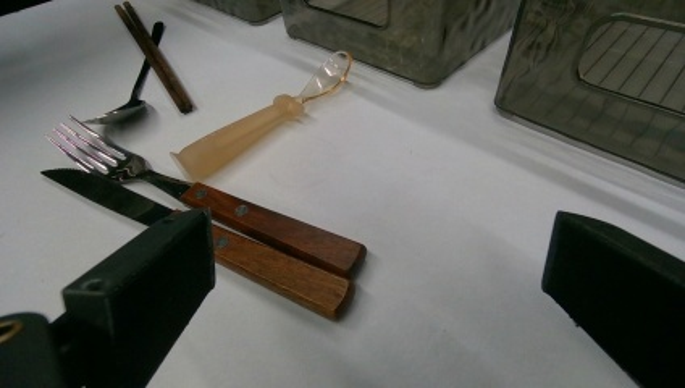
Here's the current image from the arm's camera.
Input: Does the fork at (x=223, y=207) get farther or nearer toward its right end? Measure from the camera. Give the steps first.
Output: Ends: right (x=361, y=264); left (x=47, y=134)
Axis, left to right (right, down, forward): [0.86, 0.28, -0.42]
Result: nearer
